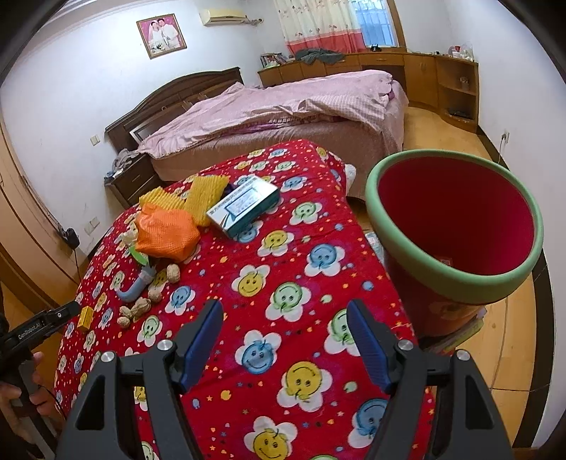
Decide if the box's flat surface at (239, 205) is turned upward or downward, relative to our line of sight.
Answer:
upward
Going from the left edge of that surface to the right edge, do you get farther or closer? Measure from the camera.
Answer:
closer
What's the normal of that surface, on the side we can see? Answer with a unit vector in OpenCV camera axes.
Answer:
x=-0.14, y=-0.60, z=-0.79
